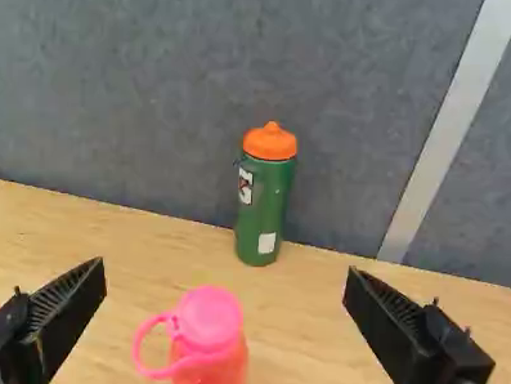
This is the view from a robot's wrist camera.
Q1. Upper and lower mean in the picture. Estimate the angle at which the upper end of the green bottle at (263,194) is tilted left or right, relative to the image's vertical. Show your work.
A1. Ends: upper (272,121); lower (254,265)
Result: 7° right

